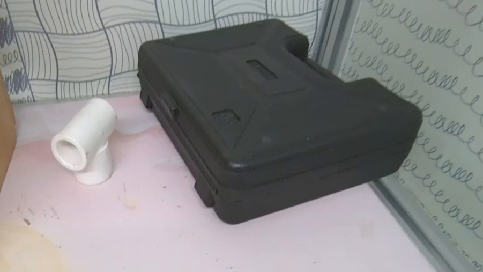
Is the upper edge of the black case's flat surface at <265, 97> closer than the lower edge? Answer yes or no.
No.
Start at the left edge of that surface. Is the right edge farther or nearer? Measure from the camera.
Farther.
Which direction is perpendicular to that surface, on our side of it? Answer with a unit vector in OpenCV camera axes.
x=0.10, y=-0.83, z=-0.55
